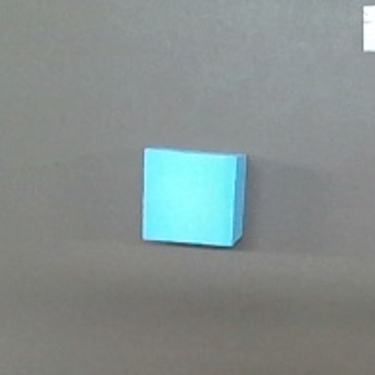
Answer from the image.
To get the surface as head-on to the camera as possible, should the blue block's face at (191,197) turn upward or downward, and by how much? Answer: Turn it 3° up
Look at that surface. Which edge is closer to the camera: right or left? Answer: Right
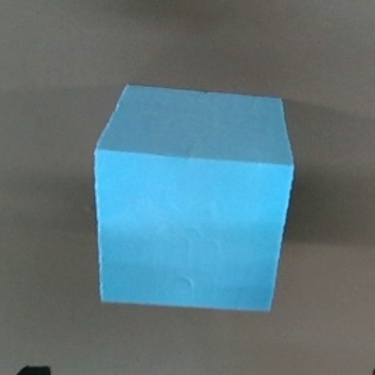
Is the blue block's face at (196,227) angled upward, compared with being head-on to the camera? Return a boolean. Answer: False
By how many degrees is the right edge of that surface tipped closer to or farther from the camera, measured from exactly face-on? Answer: 3° closer
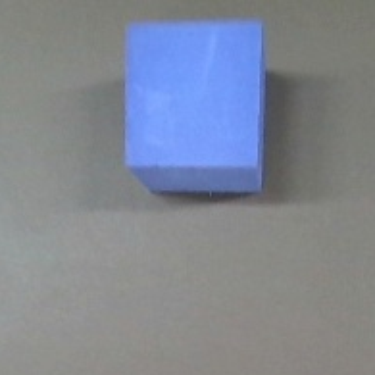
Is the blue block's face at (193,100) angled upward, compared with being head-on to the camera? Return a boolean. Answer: True
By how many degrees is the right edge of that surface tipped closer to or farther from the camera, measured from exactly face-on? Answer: 6° closer
